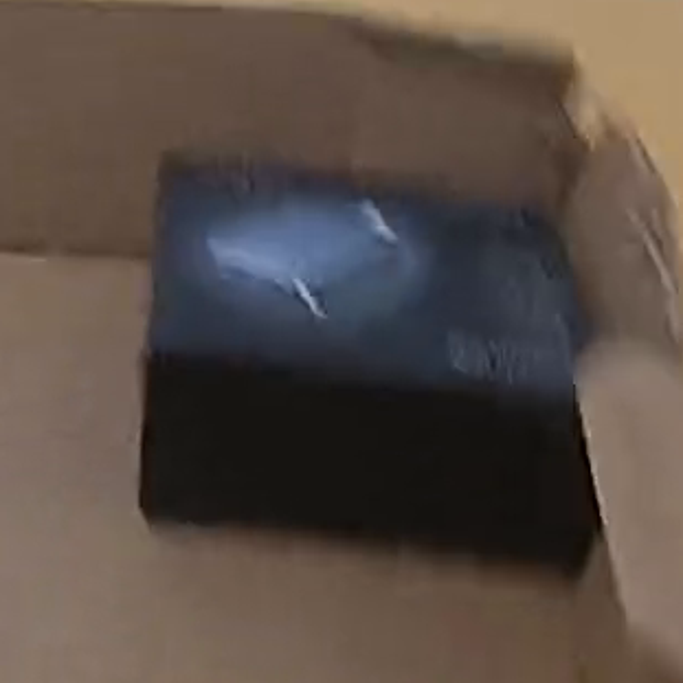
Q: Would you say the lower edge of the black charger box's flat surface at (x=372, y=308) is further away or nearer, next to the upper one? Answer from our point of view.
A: Nearer
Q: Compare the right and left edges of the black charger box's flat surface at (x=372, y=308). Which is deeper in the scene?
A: The right edge
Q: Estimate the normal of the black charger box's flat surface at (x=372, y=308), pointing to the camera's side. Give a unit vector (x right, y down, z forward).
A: (0.13, -0.84, -0.53)
